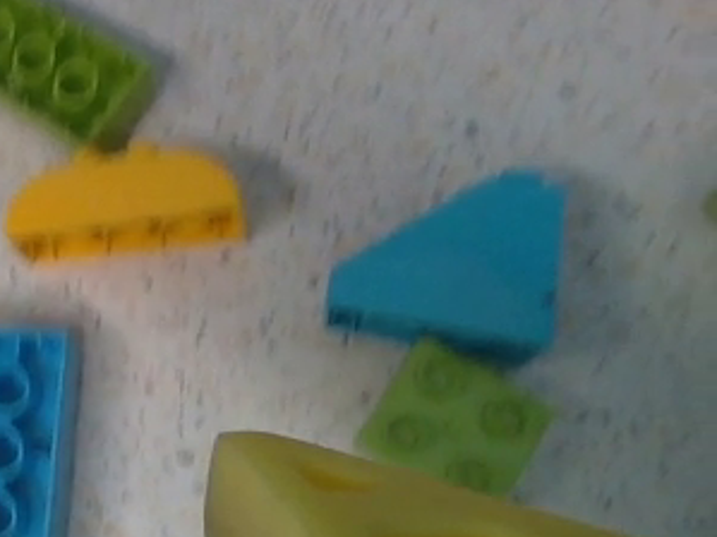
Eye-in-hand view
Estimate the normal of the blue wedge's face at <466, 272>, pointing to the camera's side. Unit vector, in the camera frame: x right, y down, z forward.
[0.05, -0.24, -0.97]

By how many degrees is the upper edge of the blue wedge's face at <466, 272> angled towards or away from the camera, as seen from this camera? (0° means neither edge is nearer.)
14° away.

